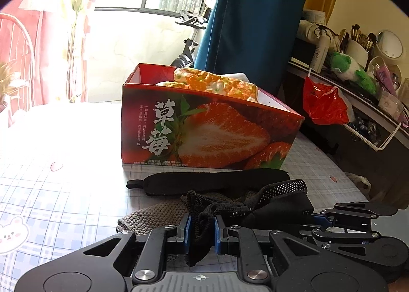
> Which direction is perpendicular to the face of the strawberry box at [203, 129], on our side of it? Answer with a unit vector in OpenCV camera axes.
[0.21, 0.53, -0.82]
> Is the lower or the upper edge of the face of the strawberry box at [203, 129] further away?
lower
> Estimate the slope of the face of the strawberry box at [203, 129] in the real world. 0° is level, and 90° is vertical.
90°
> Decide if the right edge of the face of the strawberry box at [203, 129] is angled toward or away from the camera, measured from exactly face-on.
away
